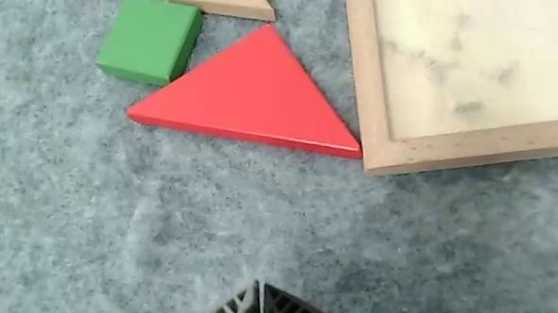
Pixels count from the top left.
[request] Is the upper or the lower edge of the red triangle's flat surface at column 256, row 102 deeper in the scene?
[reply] Upper.
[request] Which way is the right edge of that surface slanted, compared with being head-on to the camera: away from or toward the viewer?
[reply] Toward.
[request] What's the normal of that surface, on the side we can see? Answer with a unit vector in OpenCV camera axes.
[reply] [-0.20, -0.41, -0.89]
